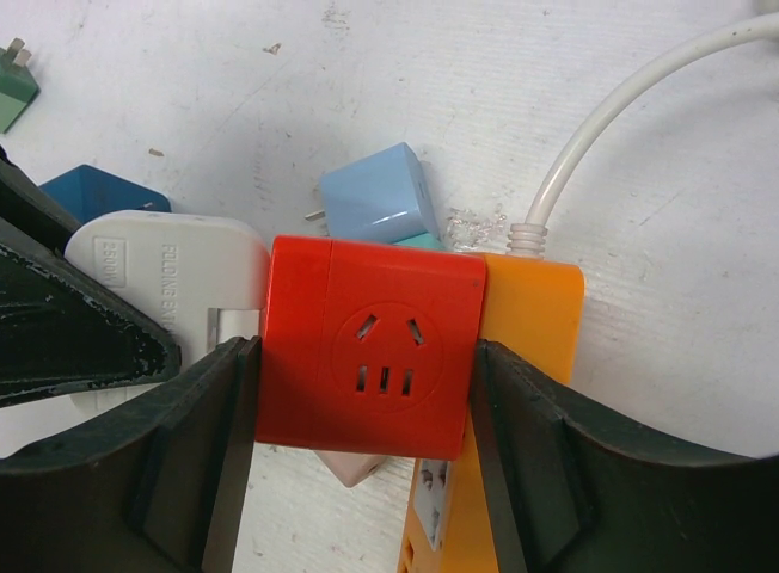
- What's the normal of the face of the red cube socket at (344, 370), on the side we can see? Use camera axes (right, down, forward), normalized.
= x=0.11, y=0.09, z=-0.99
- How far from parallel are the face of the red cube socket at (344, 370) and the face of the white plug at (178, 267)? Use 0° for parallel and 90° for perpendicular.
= 10 deg
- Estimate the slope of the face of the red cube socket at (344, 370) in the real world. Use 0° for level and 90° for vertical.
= 29 deg
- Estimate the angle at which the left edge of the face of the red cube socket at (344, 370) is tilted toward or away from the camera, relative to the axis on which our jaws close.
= Toward by 4 deg
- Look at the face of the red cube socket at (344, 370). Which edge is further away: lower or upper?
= Lower
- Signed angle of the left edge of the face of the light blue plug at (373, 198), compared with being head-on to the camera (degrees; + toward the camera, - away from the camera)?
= -23
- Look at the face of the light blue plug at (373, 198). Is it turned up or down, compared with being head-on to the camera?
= Up
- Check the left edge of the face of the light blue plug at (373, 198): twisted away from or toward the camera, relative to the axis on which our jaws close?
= Away
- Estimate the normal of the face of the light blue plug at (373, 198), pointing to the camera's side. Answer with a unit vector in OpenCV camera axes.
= x=-0.35, y=-0.15, z=-0.93
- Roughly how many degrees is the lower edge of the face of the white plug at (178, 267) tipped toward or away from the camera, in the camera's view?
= Away by 11 deg
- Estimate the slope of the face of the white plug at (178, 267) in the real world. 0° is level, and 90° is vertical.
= 39 deg
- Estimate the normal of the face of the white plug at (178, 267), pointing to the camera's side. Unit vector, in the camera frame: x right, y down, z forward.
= x=0.22, y=0.23, z=-0.95
